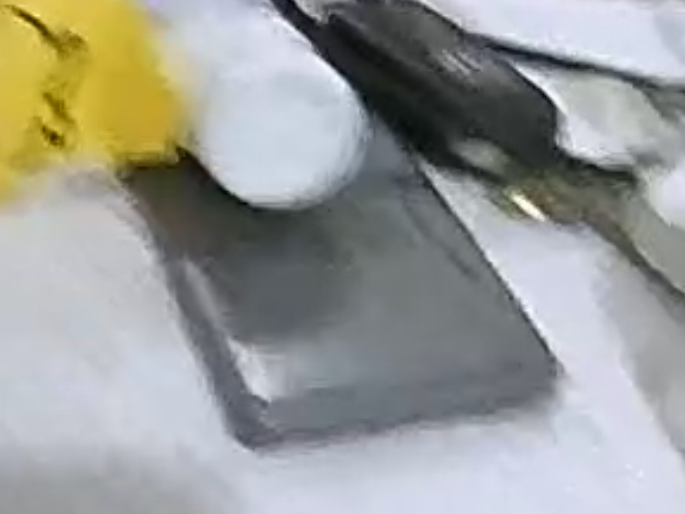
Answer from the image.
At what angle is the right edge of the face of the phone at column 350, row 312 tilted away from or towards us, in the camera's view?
6 deg away
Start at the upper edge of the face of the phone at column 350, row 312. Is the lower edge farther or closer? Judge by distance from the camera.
closer
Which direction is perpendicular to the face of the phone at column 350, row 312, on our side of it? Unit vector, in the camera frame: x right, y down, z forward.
[0.07, -0.80, -0.59]
